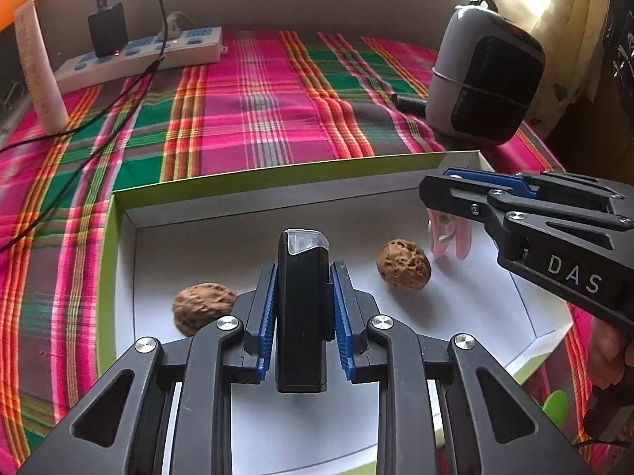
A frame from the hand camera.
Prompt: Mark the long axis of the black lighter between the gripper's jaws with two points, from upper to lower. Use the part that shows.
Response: (302, 229) and (304, 393)

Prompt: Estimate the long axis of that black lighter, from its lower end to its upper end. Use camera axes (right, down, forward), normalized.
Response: x=-0.03, y=-0.93, z=0.37

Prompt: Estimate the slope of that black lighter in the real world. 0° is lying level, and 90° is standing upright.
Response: 8 degrees

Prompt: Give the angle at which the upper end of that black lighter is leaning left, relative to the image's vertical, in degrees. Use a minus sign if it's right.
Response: 1

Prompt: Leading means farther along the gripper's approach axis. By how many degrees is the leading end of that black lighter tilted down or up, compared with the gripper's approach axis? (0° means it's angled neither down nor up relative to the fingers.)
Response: Up by 45 degrees

